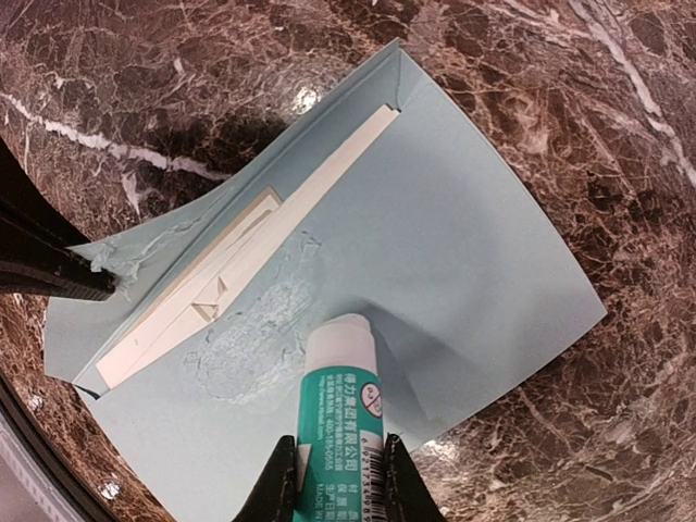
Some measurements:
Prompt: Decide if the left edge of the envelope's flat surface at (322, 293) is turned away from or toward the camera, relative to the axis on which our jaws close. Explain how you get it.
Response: Normal (right, down, forward): x=-0.23, y=0.11, z=-0.97
Line between the fingertips: x=1.00, y=-0.01, z=0.02
Result: Away from the camera

